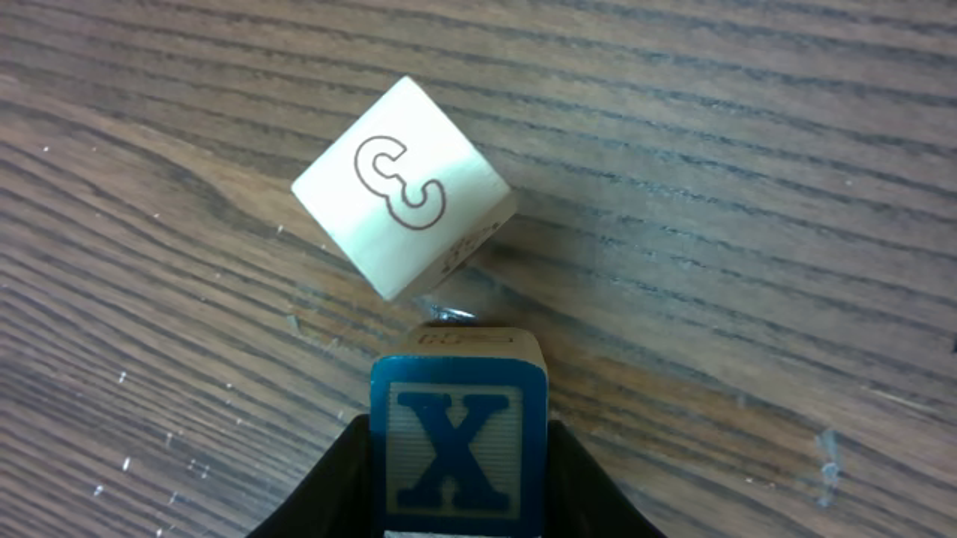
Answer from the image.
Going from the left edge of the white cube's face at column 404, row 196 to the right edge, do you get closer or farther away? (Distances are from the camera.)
Closer.
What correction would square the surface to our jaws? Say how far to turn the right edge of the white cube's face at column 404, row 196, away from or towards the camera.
Turn it away from the camera by 6°.
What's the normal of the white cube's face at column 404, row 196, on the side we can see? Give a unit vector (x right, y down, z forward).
x=-0.10, y=-0.01, z=-0.99
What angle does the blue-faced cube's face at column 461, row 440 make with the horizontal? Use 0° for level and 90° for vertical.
5°.
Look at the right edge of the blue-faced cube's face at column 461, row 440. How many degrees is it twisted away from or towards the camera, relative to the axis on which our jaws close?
Towards the camera by 3°.
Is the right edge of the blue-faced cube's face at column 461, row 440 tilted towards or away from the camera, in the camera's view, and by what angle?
Towards the camera by 5°.
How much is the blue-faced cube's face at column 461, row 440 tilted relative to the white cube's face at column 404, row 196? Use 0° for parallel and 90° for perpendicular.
5°.
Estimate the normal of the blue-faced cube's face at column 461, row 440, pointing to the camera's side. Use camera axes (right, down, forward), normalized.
x=-0.05, y=-0.08, z=-1.00
